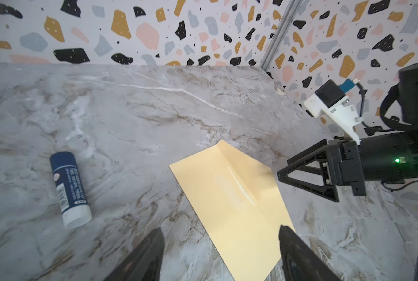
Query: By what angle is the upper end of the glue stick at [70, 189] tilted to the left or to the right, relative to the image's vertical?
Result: left by 13 degrees
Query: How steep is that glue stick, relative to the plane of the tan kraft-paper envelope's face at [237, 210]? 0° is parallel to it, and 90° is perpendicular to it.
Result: 1 degree
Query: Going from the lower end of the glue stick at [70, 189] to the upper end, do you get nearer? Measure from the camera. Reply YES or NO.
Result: NO
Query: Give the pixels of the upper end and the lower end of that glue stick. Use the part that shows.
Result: [61, 151] and [79, 226]
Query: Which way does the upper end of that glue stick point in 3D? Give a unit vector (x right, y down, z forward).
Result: x=-0.53, y=-0.73, z=0.44
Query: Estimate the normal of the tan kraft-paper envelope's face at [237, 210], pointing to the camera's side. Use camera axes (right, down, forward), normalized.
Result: x=0.24, y=-0.64, z=-0.73
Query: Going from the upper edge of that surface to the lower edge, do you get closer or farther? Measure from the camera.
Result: closer
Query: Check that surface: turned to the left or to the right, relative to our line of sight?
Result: right
